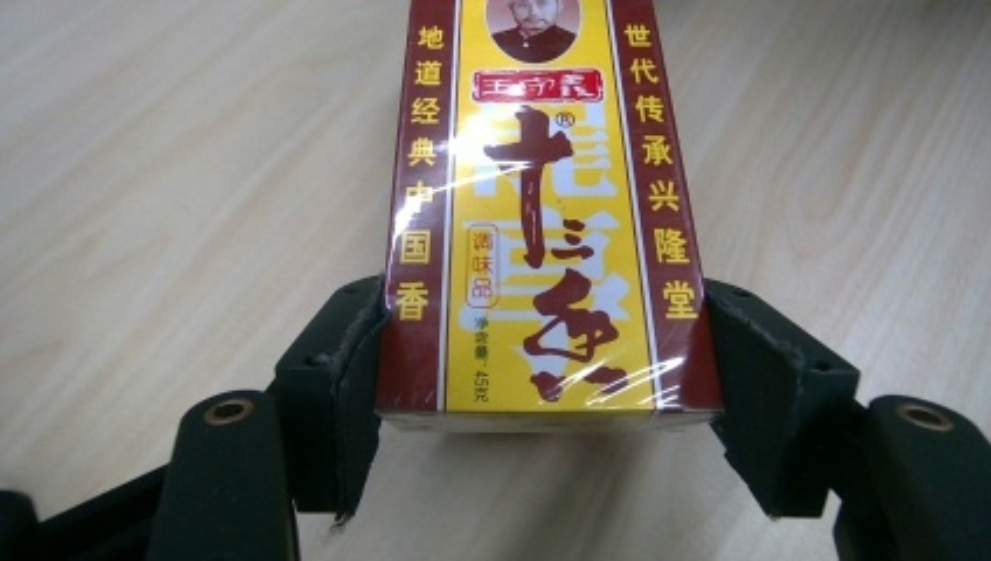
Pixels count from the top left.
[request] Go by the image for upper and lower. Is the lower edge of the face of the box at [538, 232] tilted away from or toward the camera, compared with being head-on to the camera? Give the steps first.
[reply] Normal (right, down, forward): x=-0.02, y=-0.34, z=-0.94
Result: toward the camera
